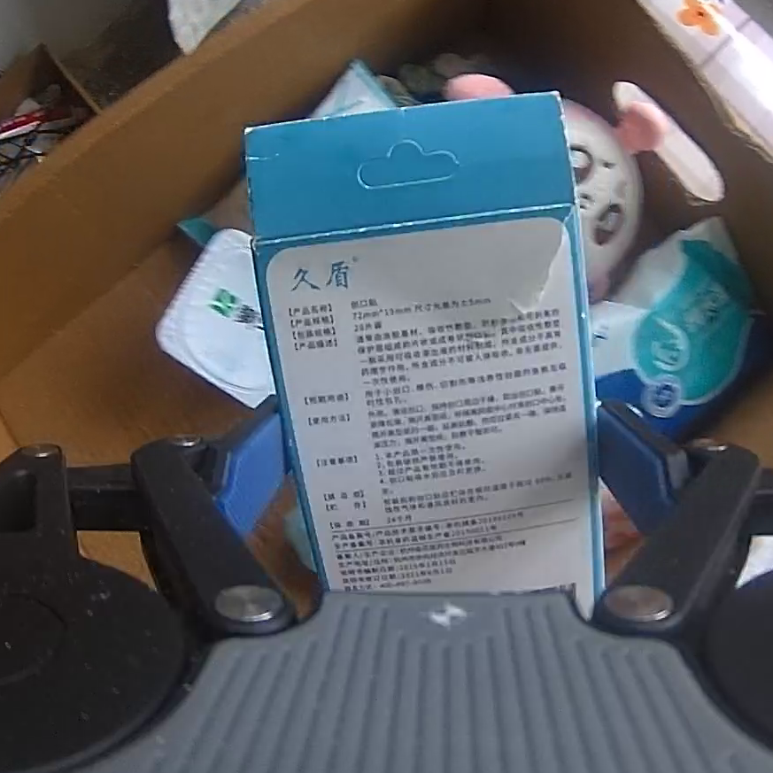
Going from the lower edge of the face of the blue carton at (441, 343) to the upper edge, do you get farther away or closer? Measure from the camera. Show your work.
Normal (right, down, forward): (-0.04, 0.33, -0.94)
Result: Closer.
